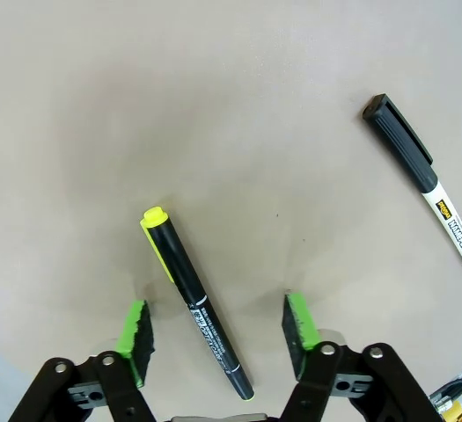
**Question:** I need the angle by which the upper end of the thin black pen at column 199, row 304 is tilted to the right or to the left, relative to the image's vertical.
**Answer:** 27° left

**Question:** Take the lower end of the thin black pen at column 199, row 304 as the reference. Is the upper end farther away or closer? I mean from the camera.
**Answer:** Closer

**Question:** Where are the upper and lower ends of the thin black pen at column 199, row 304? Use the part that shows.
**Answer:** column 151, row 208 and column 249, row 399

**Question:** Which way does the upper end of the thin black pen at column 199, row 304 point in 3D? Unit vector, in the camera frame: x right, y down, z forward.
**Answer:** [-0.34, -0.88, -0.34]

